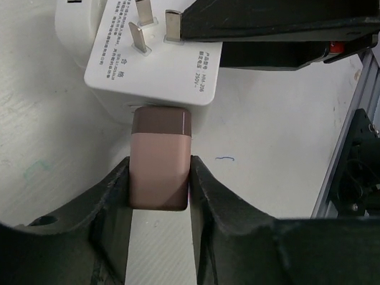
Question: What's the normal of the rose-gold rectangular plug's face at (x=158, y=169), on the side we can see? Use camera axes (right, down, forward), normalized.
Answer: (0.03, -0.06, -1.00)

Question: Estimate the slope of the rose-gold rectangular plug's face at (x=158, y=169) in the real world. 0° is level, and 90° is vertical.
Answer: 39 deg

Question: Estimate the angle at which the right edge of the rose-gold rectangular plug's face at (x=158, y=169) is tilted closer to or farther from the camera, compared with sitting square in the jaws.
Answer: Closer to the camera by 1 deg

